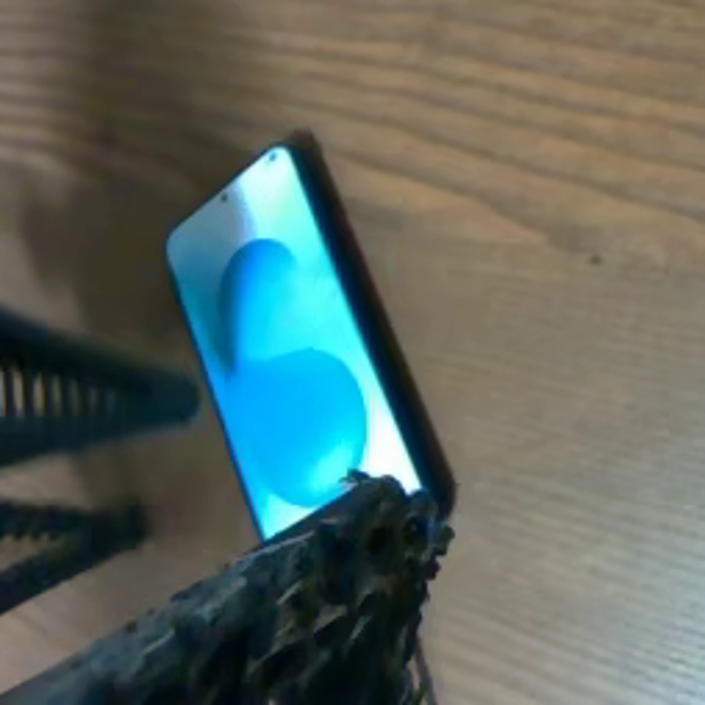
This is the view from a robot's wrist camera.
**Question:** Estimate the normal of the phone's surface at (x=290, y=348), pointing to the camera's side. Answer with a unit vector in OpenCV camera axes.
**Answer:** (-0.73, 0.02, -0.68)

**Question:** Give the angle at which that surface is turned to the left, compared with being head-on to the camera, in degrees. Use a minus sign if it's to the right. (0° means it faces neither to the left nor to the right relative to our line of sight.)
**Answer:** 50

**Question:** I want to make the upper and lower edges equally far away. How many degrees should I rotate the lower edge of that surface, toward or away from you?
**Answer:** turn it toward me by 1 deg

